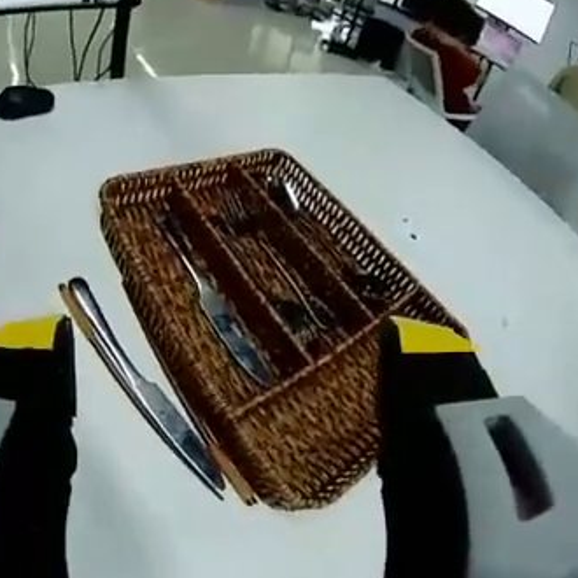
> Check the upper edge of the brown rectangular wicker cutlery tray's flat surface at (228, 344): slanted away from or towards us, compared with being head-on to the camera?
away from us
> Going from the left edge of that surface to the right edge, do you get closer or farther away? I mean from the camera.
farther away
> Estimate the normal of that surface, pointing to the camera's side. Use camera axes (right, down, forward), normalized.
(0.33, -0.54, -0.78)
